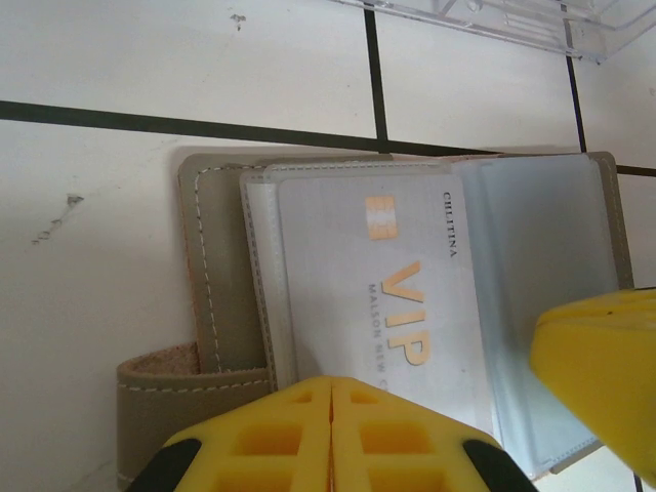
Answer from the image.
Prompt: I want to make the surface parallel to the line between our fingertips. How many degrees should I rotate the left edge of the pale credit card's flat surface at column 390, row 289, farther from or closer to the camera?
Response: turn it 25 deg farther from the camera

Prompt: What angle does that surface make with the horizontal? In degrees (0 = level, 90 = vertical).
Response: 4 deg

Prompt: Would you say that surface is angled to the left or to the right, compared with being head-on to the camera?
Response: right

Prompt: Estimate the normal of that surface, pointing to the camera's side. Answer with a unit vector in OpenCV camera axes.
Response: x=0.42, y=-0.08, z=-0.90

